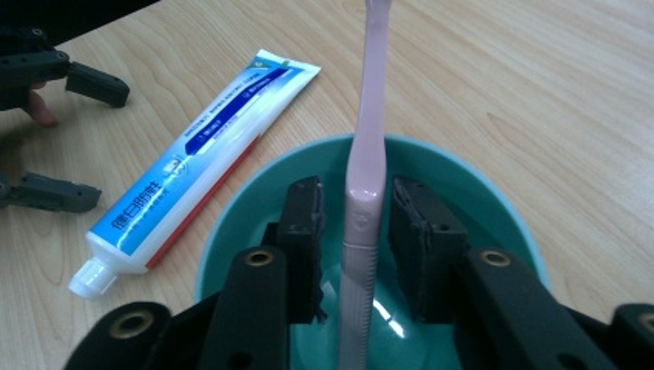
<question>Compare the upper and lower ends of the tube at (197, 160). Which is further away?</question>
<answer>The upper end.</answer>
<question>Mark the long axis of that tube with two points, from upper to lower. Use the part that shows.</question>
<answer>(298, 47) and (79, 295)</answer>
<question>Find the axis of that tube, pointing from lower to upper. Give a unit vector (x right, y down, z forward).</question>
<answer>x=0.44, y=-0.75, z=0.49</answer>
